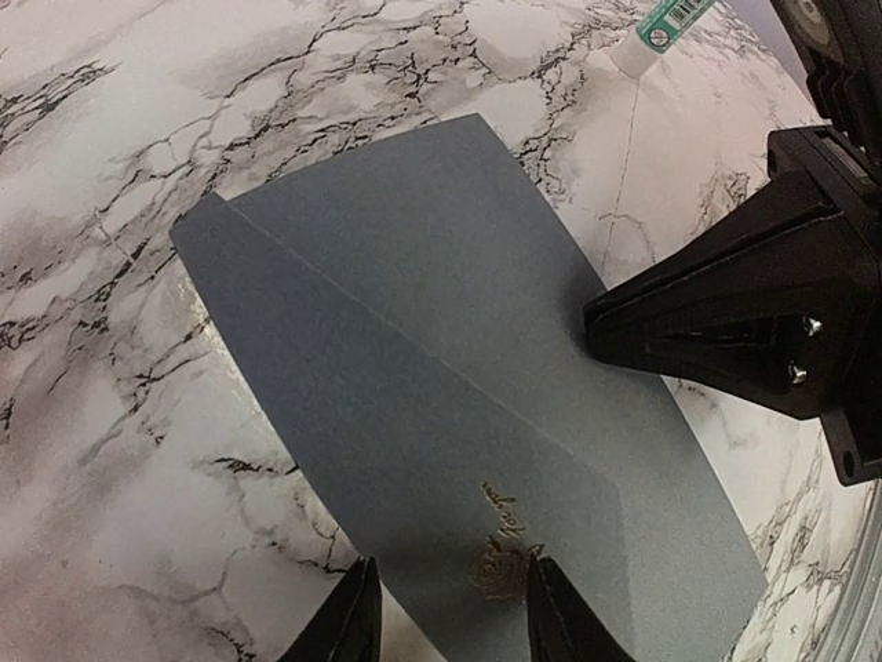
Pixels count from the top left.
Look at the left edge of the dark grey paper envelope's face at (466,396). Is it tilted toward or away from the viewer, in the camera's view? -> toward
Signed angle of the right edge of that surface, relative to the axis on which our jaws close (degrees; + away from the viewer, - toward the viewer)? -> 21
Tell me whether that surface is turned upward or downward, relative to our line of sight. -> up
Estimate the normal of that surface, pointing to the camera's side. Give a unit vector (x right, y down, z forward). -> [0.32, -0.29, -0.90]
